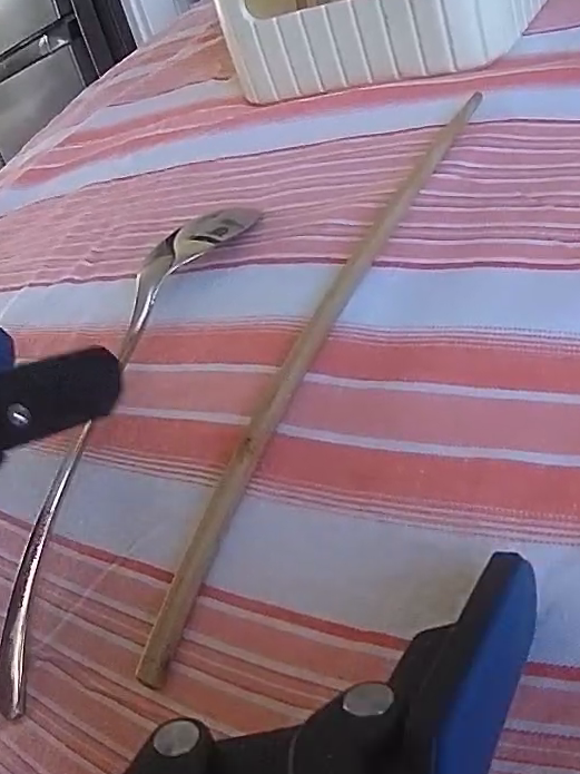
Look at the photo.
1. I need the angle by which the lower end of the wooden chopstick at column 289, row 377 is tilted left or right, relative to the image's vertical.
left by 29 degrees
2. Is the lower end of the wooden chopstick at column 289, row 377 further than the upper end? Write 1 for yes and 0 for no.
0
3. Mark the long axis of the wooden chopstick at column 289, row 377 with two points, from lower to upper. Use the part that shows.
column 149, row 686 and column 481, row 94
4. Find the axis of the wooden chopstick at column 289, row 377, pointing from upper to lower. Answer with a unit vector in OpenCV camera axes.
(-0.45, 0.76, -0.47)
